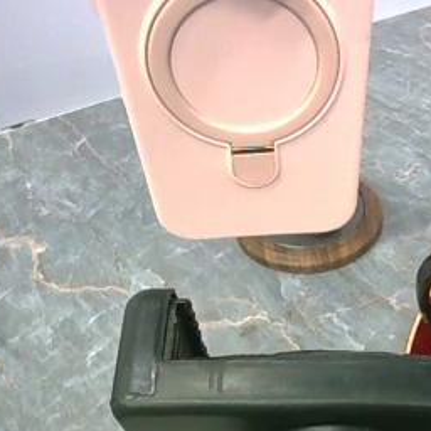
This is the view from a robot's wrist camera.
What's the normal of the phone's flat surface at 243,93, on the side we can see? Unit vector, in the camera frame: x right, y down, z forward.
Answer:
[0.06, 0.68, -0.73]
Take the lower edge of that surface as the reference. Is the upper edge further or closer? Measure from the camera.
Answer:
closer
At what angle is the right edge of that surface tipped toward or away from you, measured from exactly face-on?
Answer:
6 deg away from me
